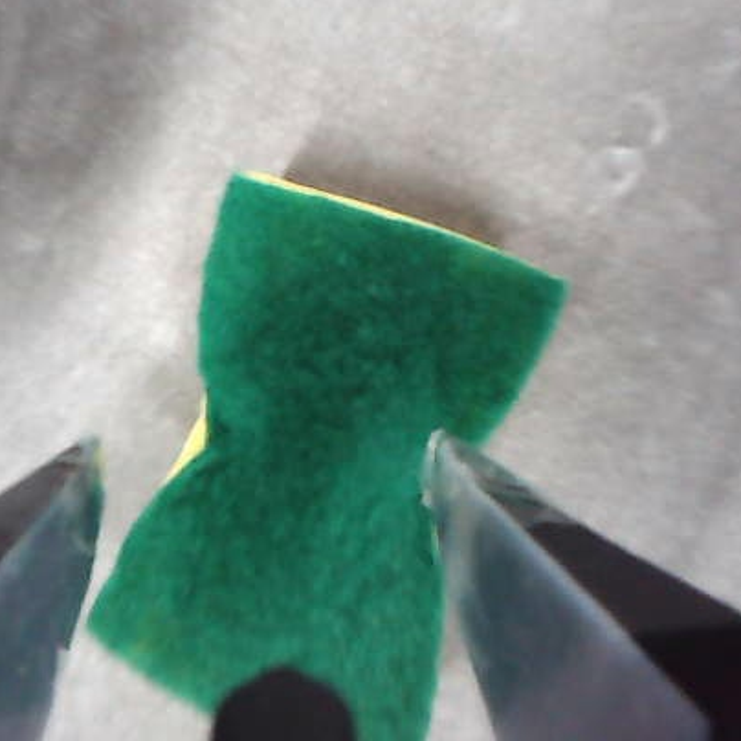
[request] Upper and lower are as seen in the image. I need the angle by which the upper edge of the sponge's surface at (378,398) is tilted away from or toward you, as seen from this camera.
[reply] 7° toward me.
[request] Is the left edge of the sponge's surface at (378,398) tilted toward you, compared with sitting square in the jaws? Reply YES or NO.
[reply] NO
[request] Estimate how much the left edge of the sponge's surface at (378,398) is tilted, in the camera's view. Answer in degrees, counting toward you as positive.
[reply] -3
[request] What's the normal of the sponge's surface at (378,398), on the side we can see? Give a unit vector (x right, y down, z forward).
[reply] [-0.07, 0.09, -0.99]
